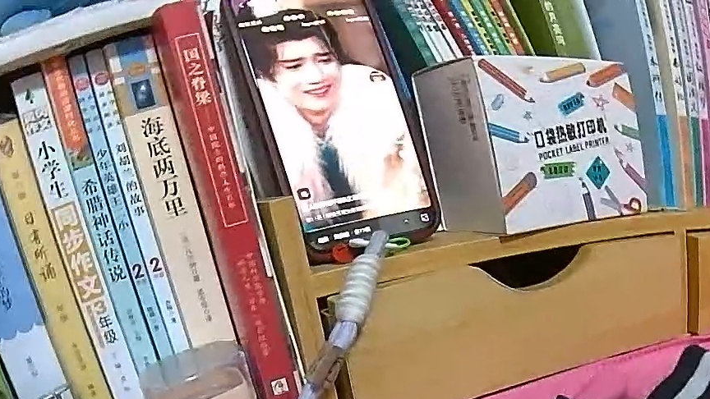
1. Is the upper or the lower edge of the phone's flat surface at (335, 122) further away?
upper
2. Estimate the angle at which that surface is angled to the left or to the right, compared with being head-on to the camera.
right by 23°
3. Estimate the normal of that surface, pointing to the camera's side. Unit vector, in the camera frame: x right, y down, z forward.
x=0.38, y=-0.28, z=-0.88
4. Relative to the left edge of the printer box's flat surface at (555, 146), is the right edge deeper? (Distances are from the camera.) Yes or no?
yes
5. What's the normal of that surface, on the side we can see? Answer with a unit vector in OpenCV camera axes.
x=0.43, y=-0.07, z=-0.90
